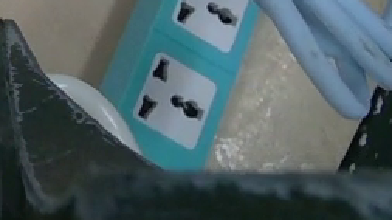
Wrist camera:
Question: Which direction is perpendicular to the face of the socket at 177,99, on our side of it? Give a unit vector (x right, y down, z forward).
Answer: (0.35, -0.12, -0.93)

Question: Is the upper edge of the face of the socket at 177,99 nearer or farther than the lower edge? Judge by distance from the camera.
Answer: farther

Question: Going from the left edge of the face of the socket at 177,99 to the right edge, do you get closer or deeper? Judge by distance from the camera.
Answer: deeper

